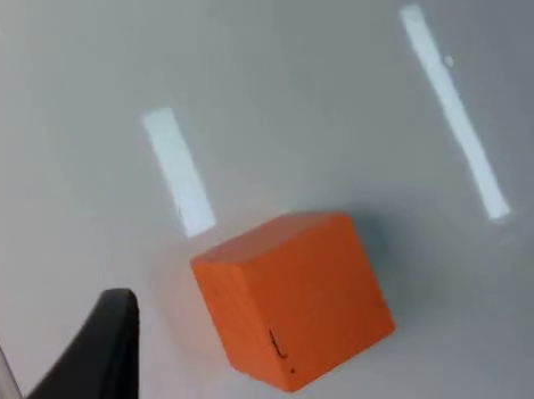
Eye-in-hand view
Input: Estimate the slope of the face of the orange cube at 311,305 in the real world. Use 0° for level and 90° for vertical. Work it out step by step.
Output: Normal (right, down, forward): x=0.43, y=-0.21, z=-0.88
Up: x=0.46, y=-0.13, z=-0.88
Result: 5 deg
